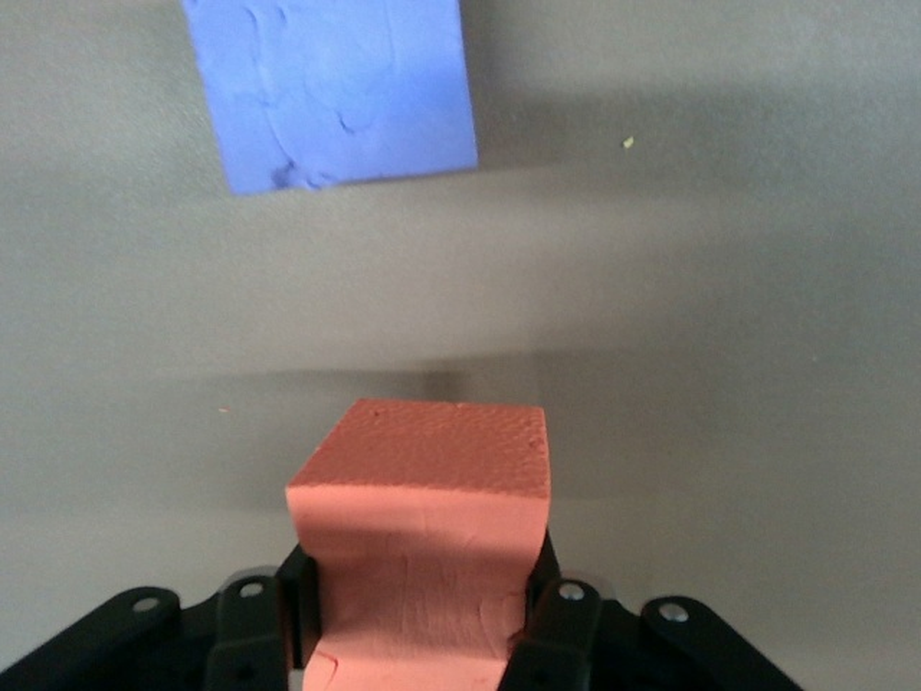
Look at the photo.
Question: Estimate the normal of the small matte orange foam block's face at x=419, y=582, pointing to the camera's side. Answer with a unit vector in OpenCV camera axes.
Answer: x=-0.07, y=0.30, z=-0.95

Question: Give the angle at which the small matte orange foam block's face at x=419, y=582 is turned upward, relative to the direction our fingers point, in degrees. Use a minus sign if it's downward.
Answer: -13

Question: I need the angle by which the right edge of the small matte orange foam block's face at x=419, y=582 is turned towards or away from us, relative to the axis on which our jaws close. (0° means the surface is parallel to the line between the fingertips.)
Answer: 3 deg towards

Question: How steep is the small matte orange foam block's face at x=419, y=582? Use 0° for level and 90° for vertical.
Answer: 4 deg

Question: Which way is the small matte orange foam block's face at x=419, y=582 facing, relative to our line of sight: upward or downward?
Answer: down

